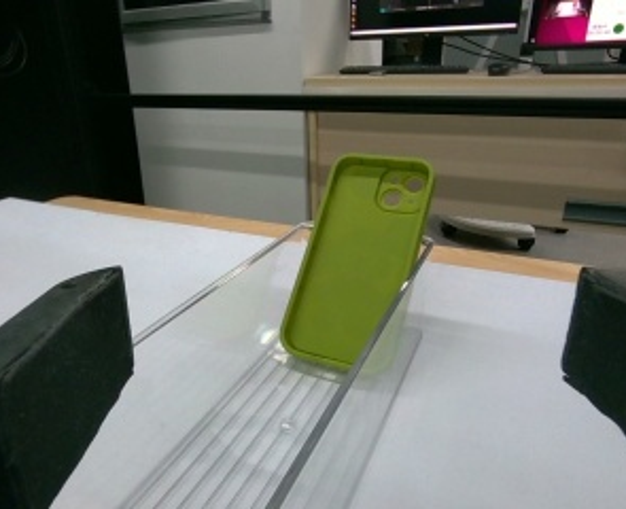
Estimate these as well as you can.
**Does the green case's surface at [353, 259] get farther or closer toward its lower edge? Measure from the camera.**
closer

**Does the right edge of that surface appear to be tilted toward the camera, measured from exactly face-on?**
yep

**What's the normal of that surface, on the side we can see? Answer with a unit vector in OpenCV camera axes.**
(-0.28, -0.38, -0.88)

